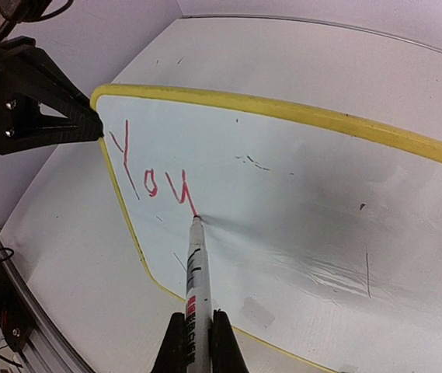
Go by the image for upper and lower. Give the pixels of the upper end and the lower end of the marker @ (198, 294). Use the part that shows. (197, 216) and (198, 372)
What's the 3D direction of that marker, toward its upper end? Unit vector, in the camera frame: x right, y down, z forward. x=-0.08, y=-0.41, z=0.91
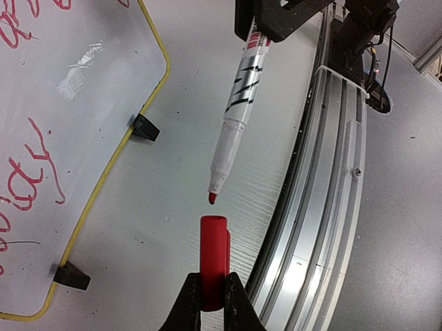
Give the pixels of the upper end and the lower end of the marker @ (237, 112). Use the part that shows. (263, 21) and (210, 203)
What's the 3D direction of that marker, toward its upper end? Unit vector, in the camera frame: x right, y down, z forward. x=0.28, y=-0.96, z=0.00
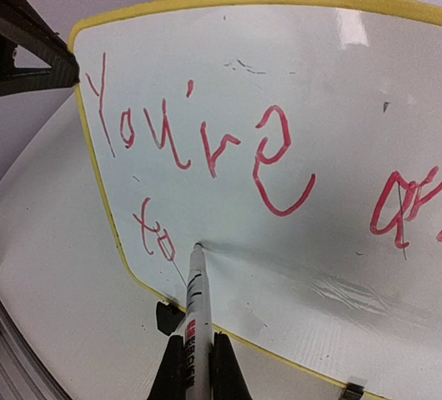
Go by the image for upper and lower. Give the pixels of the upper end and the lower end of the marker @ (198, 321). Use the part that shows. (197, 243) and (198, 399)
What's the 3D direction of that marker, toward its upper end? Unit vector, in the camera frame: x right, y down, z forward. x=-0.08, y=-0.28, z=0.96
